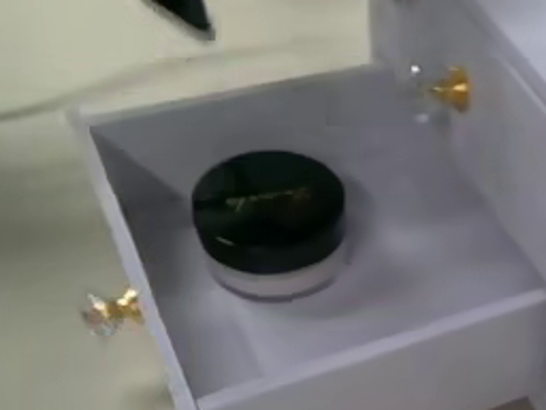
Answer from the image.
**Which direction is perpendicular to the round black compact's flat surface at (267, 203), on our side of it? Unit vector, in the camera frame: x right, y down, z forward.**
(-0.08, -0.69, -0.72)

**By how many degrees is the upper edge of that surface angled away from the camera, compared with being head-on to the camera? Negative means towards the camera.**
44

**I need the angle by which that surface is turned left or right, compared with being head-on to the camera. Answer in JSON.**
{"direction": "left", "degrees": 7}

